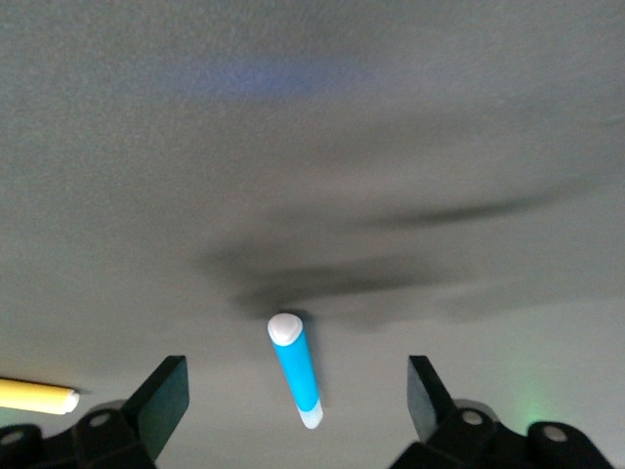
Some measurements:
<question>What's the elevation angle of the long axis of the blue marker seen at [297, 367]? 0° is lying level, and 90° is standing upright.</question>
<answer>2°</answer>
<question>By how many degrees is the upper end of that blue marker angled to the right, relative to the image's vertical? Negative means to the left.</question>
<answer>-17</answer>
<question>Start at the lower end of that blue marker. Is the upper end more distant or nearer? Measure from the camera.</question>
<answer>Nearer</answer>
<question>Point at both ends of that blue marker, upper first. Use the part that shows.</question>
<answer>[281, 313] and [315, 427]</answer>
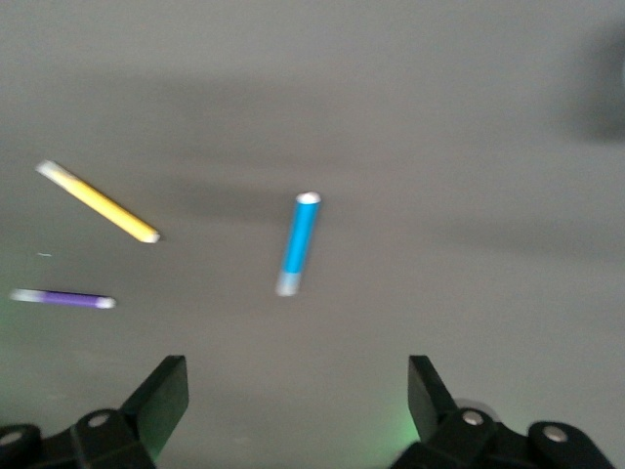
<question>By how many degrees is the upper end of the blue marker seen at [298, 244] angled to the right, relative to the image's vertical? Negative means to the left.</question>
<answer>13</answer>
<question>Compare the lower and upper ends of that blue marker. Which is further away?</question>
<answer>The lower end</answer>
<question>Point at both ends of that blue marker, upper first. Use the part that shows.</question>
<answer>[310, 191] and [285, 297]</answer>
